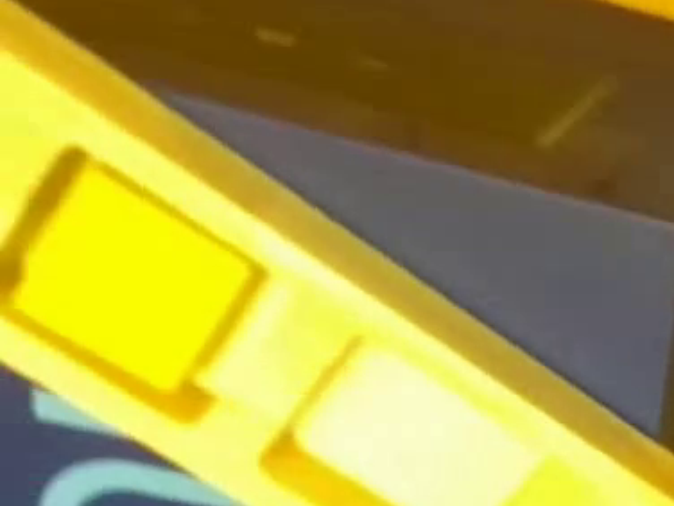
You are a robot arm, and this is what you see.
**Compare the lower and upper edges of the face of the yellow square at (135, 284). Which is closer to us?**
Upper

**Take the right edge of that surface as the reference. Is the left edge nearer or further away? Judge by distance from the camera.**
Further away

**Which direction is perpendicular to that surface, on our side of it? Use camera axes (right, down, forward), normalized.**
x=-0.44, y=0.41, z=-0.80

